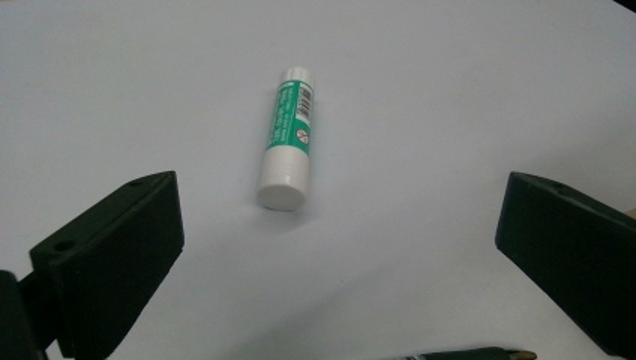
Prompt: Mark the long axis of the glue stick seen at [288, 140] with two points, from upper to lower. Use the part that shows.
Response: [299, 67] and [279, 210]

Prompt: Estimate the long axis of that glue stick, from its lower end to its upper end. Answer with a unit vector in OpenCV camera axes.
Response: x=0.06, y=-0.83, z=0.56

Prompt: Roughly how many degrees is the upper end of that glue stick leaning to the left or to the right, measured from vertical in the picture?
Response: Right by 8 degrees

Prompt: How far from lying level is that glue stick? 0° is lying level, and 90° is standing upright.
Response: 2 degrees

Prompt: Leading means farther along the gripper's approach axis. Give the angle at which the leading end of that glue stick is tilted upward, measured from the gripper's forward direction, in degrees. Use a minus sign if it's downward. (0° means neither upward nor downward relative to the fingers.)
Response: 39

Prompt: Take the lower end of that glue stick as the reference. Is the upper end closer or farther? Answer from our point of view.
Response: Farther

